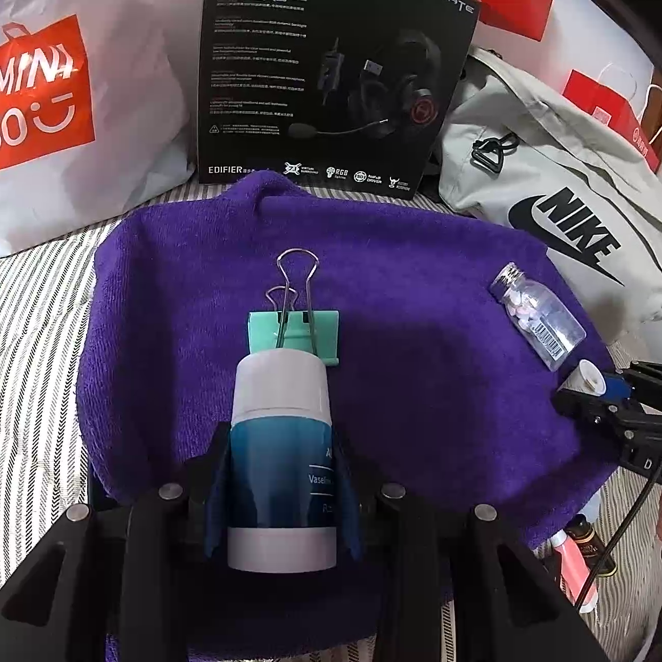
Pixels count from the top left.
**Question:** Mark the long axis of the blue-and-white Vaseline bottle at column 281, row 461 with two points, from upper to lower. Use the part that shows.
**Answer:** column 277, row 348 and column 285, row 573

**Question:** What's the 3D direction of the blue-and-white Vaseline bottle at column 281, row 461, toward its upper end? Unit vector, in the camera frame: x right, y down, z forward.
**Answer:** x=-0.11, y=-0.86, z=0.50

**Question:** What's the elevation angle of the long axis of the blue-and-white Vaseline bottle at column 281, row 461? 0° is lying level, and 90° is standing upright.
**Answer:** 5°.

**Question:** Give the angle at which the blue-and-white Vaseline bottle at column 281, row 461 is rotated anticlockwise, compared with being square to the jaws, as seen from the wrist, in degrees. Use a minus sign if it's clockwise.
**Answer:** 2

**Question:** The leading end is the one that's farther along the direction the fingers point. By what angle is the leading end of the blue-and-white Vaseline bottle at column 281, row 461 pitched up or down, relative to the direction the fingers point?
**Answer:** 47° up.

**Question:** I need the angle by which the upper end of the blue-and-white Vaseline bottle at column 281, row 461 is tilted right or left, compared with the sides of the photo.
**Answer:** 2° left.

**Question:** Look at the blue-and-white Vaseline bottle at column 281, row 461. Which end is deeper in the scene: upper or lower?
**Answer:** The upper end.

